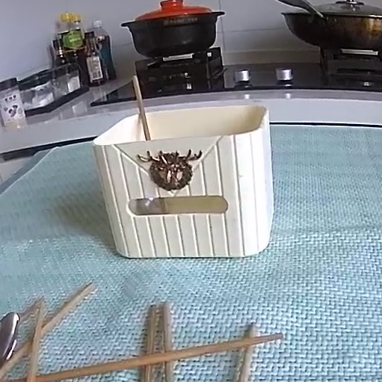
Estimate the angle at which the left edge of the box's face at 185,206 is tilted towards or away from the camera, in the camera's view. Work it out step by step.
Normal (right, down, forward): (-0.22, 0.40, -0.89)
Result: Away by 15 degrees

